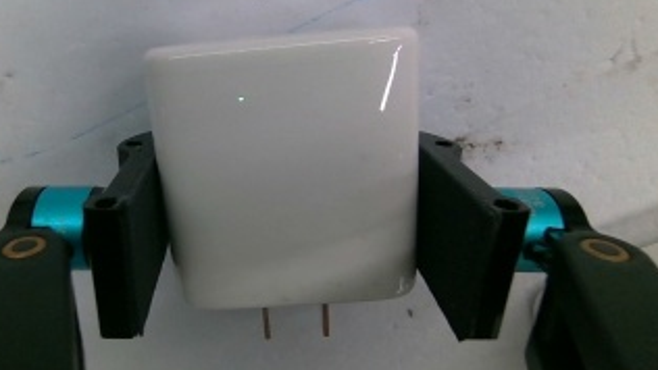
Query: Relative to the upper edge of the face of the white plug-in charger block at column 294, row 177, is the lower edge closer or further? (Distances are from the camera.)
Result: further
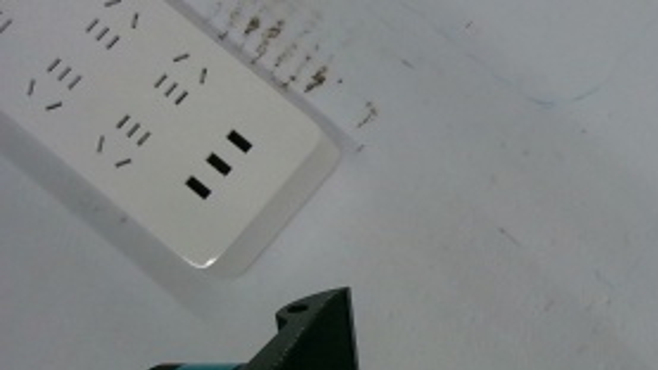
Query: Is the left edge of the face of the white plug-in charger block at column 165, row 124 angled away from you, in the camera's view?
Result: yes
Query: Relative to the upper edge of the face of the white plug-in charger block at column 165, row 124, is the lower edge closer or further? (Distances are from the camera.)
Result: closer
